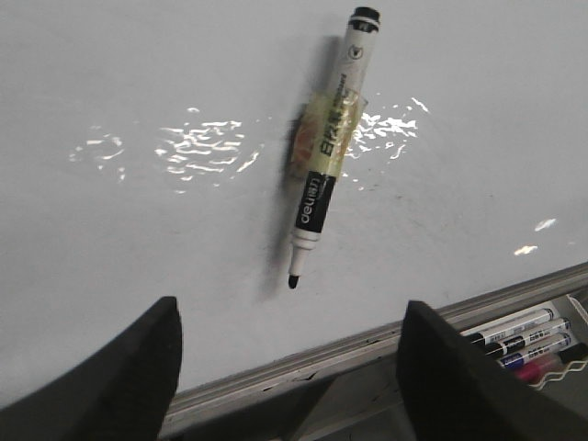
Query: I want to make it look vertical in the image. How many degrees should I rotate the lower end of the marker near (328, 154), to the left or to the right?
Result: Turn it to the right by 15°
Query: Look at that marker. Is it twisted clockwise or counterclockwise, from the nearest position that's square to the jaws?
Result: Clockwise
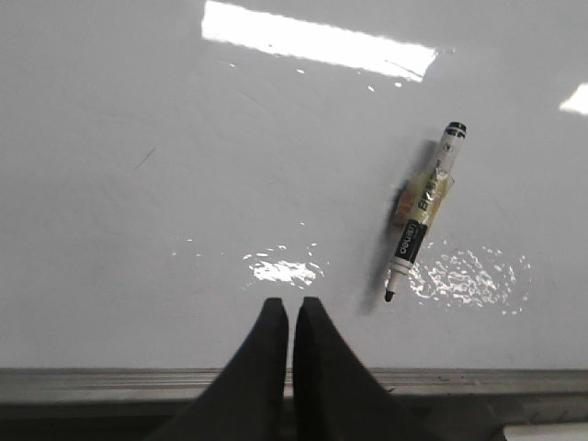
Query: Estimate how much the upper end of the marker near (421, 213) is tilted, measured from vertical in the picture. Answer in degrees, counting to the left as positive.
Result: -21
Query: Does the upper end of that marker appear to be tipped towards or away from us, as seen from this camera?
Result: Away from us
